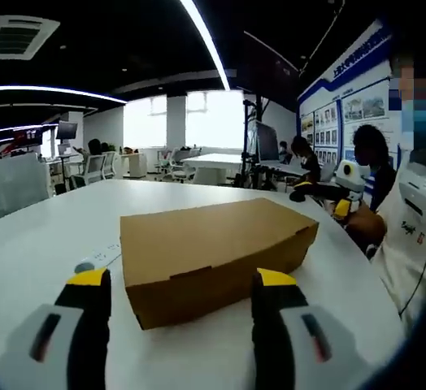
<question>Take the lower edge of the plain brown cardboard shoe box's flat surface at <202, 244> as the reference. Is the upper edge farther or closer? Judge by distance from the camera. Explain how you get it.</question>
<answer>Normal (right, down, forward): [0.05, -0.96, -0.29]
Result: Farther</answer>
